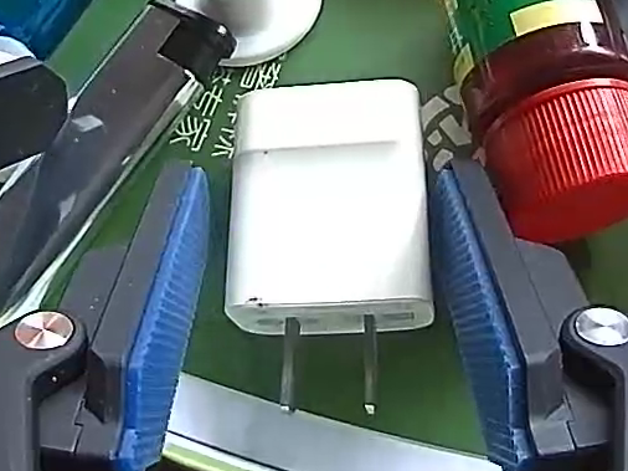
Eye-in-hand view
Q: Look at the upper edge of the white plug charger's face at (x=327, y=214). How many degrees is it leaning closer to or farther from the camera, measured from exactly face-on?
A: Farther from the camera by 20 degrees.
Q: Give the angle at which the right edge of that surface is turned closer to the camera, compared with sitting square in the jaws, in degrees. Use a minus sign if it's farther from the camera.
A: 7
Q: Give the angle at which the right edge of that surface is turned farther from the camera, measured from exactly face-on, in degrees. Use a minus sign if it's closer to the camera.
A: -6
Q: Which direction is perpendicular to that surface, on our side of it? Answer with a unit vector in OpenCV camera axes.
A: (-0.12, -0.32, -0.94)
